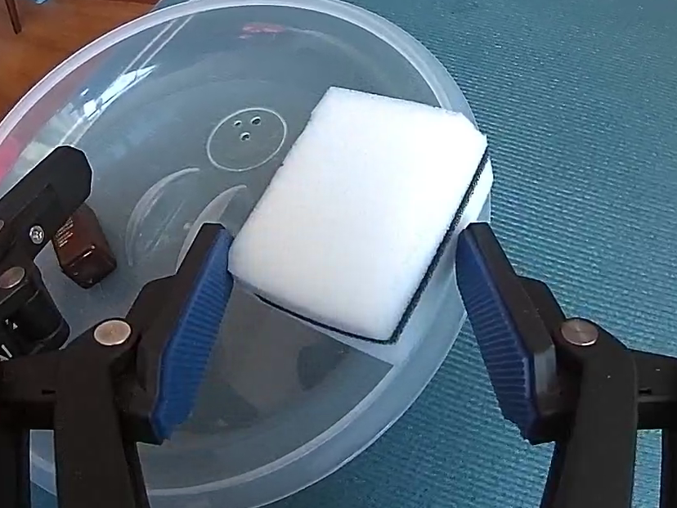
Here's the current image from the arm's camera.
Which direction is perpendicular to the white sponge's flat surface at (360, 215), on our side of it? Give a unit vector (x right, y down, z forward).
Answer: [-0.20, -0.33, -0.92]
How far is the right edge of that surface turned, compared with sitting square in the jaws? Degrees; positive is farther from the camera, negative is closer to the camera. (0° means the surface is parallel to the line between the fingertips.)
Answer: -11
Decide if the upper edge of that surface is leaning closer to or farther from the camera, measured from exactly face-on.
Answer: Farther.
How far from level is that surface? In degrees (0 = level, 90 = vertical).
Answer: 8 deg.
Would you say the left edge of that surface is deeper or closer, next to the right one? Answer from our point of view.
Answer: Deeper.
